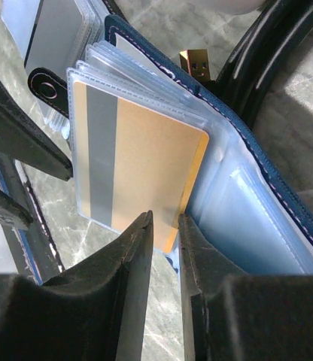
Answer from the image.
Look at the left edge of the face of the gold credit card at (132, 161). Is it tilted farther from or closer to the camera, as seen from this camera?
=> Farther
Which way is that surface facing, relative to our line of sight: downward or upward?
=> Down
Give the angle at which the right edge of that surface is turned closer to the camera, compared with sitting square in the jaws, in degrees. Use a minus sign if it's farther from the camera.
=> 23
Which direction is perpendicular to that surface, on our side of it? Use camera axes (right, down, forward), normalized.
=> x=-0.43, y=0.63, z=-0.65
